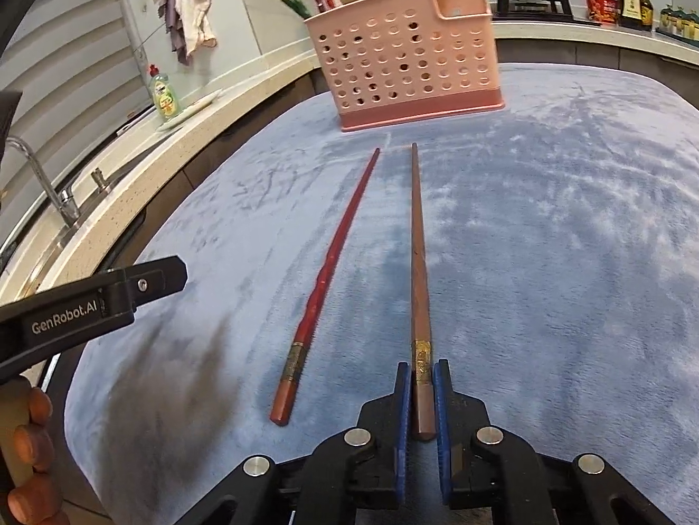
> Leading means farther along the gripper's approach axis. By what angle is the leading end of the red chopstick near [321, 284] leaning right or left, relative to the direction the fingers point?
Right by 6°.
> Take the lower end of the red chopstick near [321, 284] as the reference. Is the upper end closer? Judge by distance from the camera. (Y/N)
N
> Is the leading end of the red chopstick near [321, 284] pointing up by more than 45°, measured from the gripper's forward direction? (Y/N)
N
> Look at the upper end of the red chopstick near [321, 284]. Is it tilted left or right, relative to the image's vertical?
Right.
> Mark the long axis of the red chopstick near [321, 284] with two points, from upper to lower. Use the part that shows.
[378, 148] and [278, 425]
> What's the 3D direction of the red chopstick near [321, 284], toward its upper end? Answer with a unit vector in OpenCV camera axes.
[0.23, -0.70, 0.67]
